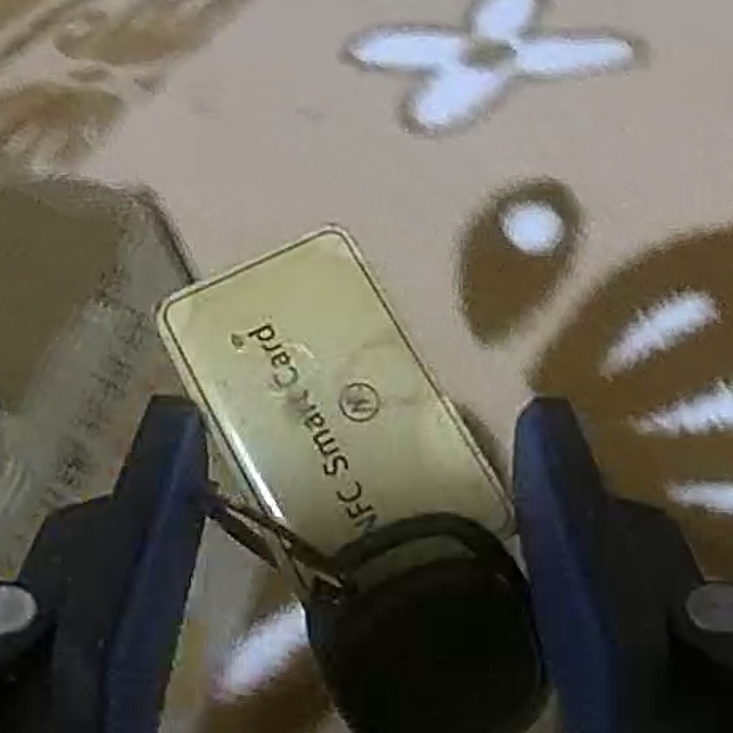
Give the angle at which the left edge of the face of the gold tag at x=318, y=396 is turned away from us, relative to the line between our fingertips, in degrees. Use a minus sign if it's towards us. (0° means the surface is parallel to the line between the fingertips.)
2
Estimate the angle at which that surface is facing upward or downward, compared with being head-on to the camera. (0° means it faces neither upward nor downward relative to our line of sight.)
up by 24°
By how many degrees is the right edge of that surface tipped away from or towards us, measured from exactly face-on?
towards by 4°
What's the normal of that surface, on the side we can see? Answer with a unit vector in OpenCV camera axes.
[-0.02, -0.43, -0.90]
